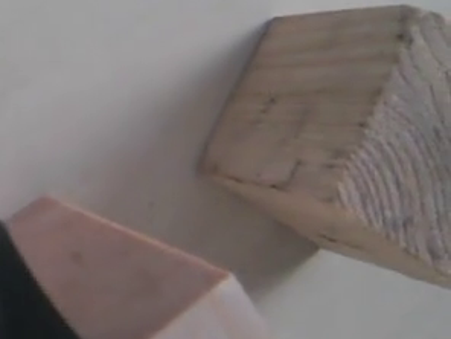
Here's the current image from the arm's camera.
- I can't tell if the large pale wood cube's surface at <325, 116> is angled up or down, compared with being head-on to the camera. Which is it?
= Up
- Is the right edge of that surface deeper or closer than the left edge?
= Closer
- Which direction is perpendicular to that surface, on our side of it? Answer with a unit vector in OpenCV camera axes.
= (-0.70, -0.44, -0.57)
